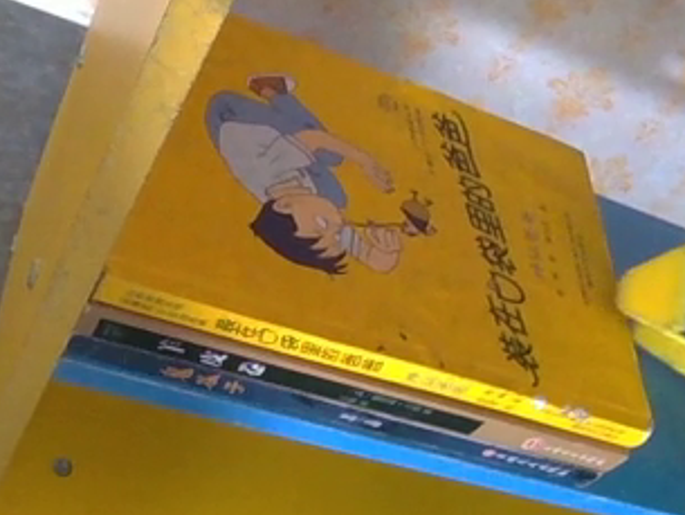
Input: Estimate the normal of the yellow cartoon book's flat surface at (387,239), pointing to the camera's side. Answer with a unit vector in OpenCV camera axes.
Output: [0.48, -0.55, -0.68]
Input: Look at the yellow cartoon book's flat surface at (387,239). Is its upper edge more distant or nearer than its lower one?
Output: more distant
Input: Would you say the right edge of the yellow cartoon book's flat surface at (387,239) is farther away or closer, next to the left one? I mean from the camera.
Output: farther away
